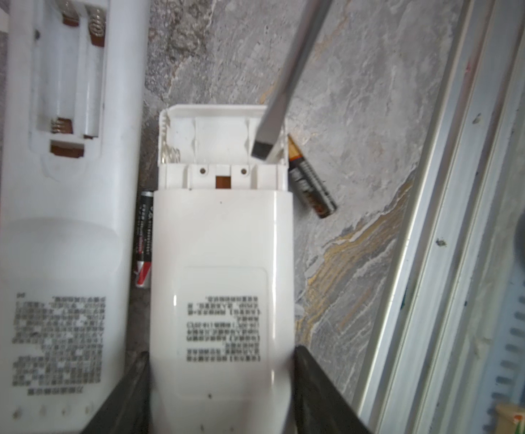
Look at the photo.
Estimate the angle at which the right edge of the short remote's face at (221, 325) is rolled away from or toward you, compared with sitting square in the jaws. toward me by 1°
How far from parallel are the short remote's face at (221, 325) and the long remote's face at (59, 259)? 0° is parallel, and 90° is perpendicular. 14°
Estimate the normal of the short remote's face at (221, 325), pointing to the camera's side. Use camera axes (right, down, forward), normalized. (0.17, -0.10, -0.98)
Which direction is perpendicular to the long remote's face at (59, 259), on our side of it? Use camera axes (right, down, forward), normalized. (0.37, 0.05, -0.93)
